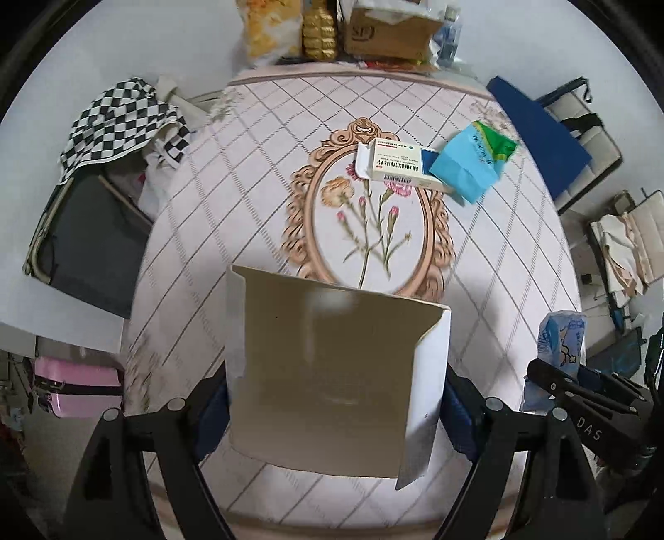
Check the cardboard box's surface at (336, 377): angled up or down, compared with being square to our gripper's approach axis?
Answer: Up
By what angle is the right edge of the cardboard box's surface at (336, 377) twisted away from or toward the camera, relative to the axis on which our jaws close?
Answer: Toward by 4 degrees
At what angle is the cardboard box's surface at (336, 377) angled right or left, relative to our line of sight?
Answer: Left by 3 degrees
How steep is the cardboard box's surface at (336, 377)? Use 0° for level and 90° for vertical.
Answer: 14 degrees
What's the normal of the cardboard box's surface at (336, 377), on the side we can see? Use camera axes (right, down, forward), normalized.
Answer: [-0.07, -0.11, -0.99]
